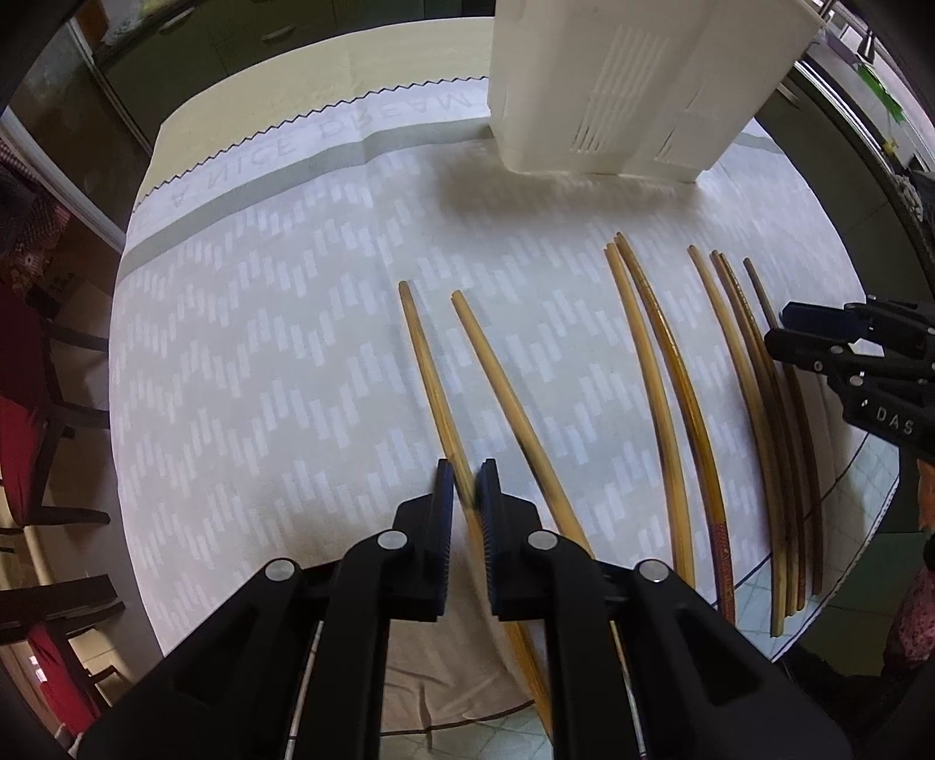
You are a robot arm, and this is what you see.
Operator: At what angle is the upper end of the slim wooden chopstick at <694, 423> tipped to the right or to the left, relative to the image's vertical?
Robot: 16° left
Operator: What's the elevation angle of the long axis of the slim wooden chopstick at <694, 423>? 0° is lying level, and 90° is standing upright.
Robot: 0°
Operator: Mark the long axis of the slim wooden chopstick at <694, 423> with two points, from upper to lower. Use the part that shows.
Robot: <616, 233> and <727, 624>
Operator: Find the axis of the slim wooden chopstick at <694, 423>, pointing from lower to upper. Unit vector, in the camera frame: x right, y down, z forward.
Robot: [-0.29, -0.94, 0.19]
